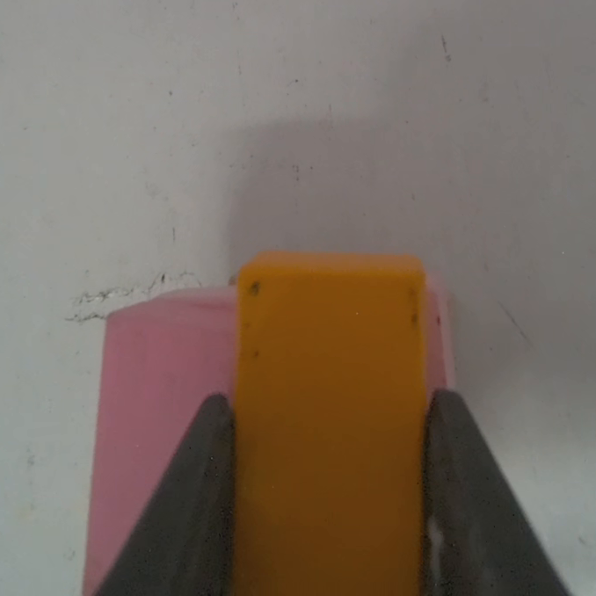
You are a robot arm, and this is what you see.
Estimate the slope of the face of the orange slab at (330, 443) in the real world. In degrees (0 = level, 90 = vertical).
9 degrees
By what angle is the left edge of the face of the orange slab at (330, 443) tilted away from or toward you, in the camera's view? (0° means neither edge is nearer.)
4 degrees away from me
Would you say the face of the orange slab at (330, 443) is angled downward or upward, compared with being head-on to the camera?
Downward
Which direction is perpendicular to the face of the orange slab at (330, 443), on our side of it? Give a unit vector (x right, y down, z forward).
[-0.12, 0.12, -0.99]
